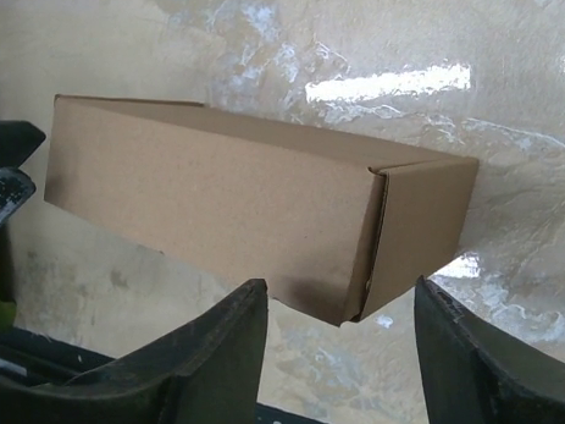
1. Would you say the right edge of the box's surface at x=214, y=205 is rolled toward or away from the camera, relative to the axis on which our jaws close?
toward
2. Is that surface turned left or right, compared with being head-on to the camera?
left
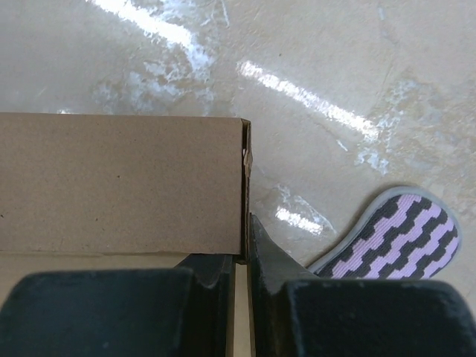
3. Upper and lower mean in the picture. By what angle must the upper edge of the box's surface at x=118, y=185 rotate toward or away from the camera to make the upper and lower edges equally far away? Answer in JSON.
{"turn": "toward", "degrees": 15}
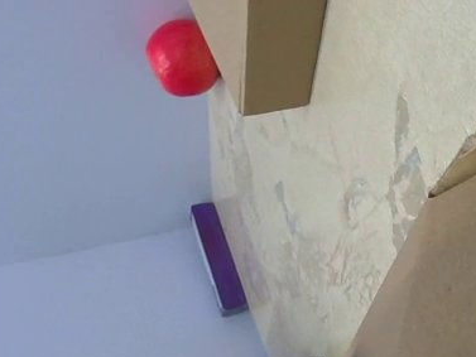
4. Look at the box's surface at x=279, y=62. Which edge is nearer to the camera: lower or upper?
upper
